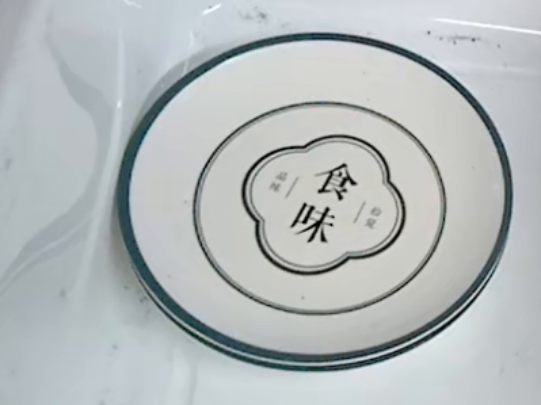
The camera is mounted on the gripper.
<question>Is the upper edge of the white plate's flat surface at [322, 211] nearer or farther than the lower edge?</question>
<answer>farther</answer>
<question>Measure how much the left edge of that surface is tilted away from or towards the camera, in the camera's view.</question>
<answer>3 degrees towards the camera</answer>
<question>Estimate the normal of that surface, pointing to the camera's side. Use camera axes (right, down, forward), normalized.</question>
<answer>(0.00, -0.43, -0.90)</answer>
